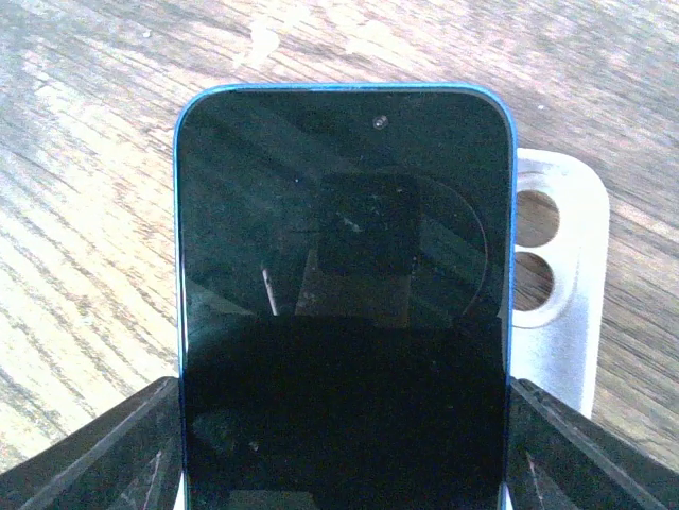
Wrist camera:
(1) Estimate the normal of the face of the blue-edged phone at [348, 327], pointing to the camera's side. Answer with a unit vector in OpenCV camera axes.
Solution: [-0.05, 0.06, -1.00]
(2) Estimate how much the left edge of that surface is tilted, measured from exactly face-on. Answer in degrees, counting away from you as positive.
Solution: 2
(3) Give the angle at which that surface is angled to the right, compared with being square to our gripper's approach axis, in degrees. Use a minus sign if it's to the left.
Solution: -2
